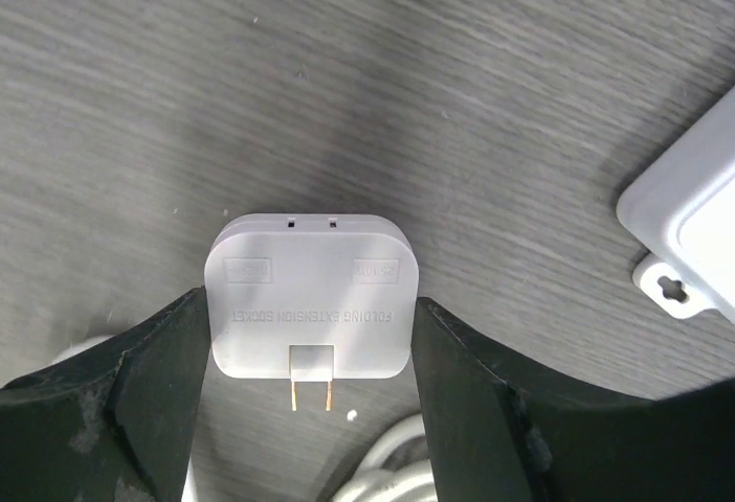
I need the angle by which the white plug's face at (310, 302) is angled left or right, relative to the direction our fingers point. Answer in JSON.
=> {"direction": "none", "degrees": 0}
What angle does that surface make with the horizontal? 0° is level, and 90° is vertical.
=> 4 degrees.
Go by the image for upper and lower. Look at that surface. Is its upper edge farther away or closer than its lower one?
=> Closer.
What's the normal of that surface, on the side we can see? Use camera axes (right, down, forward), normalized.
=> [0.10, 0.30, -0.95]
